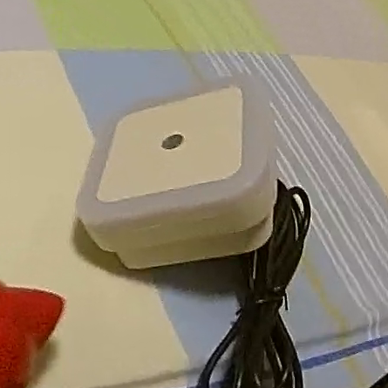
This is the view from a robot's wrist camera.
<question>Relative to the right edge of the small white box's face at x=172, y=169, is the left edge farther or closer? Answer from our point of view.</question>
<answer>Farther.</answer>
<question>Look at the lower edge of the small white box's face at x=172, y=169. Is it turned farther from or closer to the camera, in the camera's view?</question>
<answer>Closer.</answer>
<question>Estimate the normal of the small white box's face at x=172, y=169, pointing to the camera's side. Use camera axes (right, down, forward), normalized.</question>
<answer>x=-0.31, y=-0.70, z=-0.64</answer>
